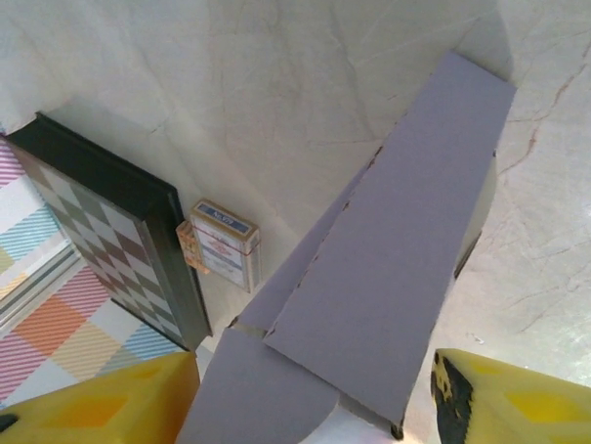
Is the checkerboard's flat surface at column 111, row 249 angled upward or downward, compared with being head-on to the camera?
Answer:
Down.
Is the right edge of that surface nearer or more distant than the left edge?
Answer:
Nearer.
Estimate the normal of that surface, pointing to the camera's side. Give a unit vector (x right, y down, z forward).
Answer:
[-0.51, 0.66, -0.55]
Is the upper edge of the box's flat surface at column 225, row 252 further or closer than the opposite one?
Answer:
Closer.
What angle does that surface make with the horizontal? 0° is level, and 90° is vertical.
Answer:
0 deg.
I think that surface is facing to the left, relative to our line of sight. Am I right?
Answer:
Yes.
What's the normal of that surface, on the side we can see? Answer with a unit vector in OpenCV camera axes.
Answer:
[-0.51, 0.66, -0.55]
